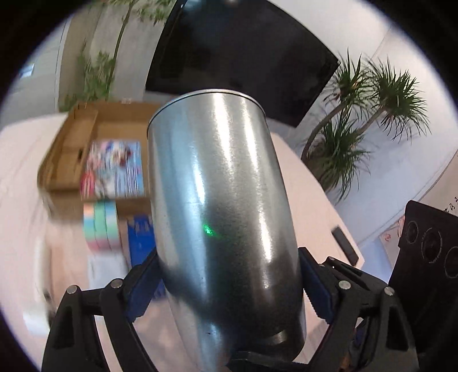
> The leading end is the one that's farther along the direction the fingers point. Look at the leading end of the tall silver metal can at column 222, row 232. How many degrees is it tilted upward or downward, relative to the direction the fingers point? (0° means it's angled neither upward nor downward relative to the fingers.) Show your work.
Ends: upper column 198, row 90; lower column 252, row 370
Axis, lower to upper (right, down, forward): (-0.19, -0.95, 0.25)
Fingers: (0.00, -0.21, 0.98)
Result: 63° upward
